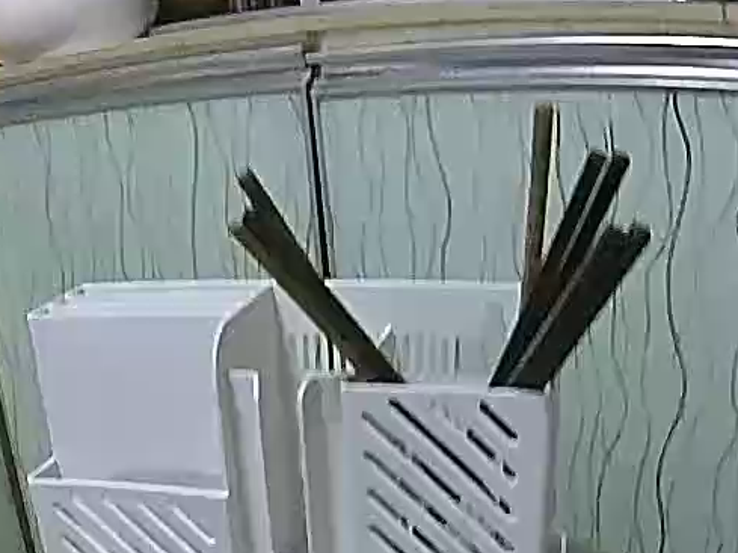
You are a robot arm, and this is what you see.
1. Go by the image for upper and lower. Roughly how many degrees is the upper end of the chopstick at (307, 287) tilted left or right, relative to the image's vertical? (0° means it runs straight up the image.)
Left by 39°
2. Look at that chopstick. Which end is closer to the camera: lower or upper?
Upper
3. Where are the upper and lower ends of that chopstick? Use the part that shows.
(224, 185) and (389, 391)
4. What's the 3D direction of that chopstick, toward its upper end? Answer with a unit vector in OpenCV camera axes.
(-0.53, -0.72, -0.44)
